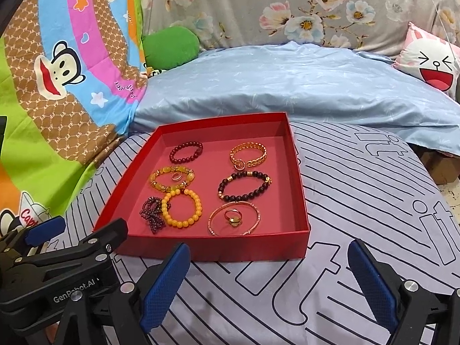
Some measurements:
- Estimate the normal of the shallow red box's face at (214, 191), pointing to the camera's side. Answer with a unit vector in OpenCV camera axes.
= x=-0.17, y=-0.76, z=-0.62
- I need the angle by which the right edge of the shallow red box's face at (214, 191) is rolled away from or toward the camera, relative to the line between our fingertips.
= 3° toward.
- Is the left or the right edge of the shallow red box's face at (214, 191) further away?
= Left.
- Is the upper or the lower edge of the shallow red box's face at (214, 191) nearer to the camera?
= Lower.
